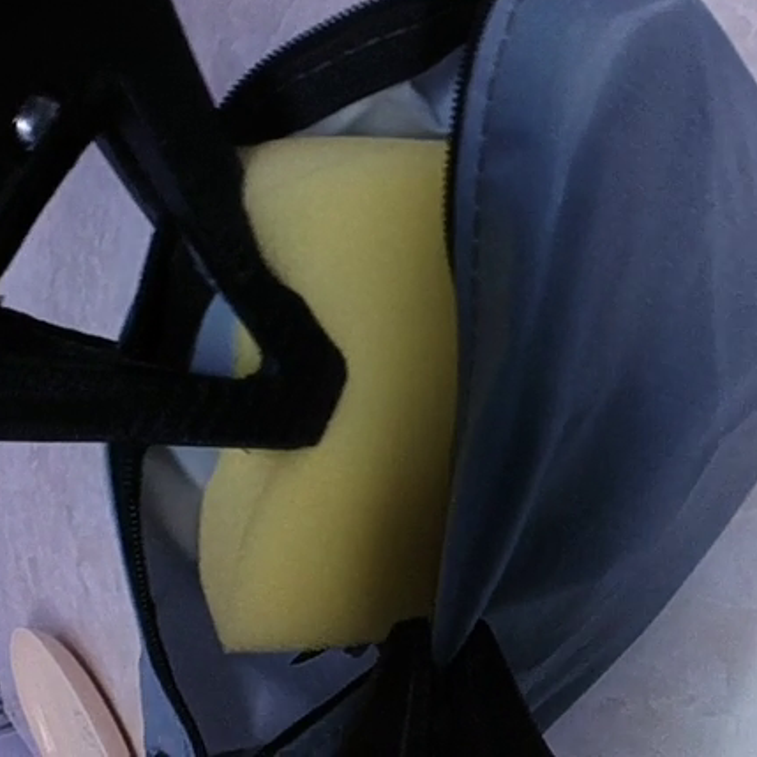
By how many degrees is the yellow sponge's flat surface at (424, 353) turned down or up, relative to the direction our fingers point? up by 17°
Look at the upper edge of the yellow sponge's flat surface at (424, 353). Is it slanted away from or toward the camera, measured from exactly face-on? toward the camera
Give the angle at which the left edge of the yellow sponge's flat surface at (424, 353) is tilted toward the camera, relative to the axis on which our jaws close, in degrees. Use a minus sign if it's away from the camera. 22
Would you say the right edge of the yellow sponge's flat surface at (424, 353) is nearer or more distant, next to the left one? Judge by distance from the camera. more distant
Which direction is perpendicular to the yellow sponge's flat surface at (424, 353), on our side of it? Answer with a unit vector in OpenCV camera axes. (0.29, 0.21, -0.93)
